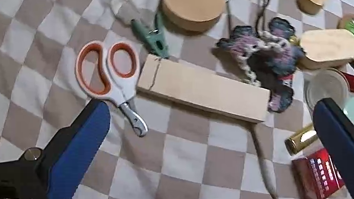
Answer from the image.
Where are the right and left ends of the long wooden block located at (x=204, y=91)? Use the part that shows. (x=267, y=109) and (x=141, y=70)
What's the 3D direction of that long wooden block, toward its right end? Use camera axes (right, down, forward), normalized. (0.95, 0.30, 0.06)
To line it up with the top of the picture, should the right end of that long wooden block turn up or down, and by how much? turn it up by 17°
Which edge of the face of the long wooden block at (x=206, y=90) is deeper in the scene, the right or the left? right
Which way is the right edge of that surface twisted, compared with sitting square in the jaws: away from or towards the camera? away
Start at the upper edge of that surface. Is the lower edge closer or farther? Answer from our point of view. closer
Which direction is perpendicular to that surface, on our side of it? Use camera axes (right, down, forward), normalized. (0.12, -0.19, -0.97)
